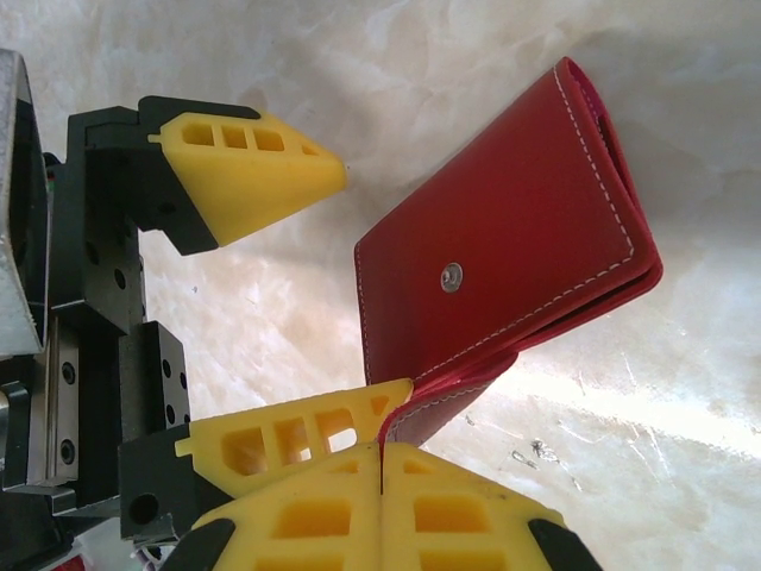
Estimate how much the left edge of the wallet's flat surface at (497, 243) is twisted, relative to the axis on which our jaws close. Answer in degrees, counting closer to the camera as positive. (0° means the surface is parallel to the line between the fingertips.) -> -55
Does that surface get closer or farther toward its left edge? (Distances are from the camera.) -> farther
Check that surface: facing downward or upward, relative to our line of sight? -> upward
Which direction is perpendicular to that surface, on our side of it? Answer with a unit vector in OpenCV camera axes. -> [-0.82, -0.21, -0.53]
